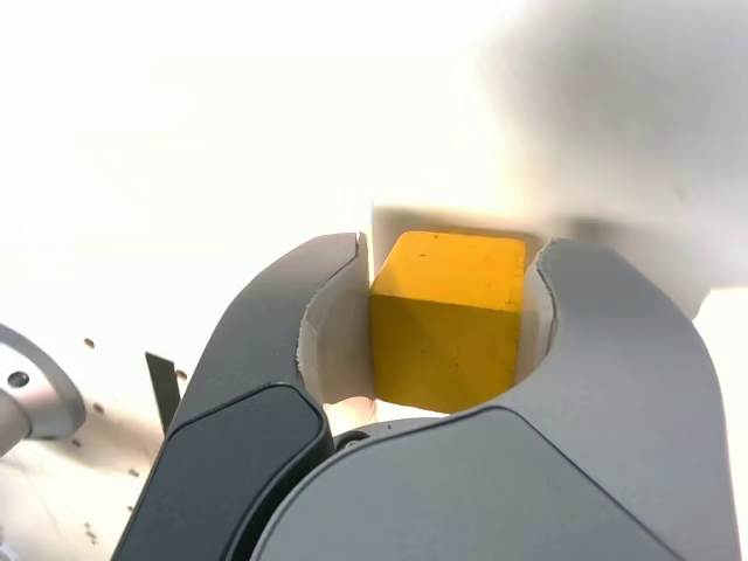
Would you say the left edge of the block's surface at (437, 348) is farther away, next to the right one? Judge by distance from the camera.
yes

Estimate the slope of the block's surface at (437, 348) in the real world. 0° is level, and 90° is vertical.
5°

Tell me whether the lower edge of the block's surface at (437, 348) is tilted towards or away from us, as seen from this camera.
away

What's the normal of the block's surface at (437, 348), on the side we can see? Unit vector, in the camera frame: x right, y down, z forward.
x=-0.32, y=0.44, z=-0.84

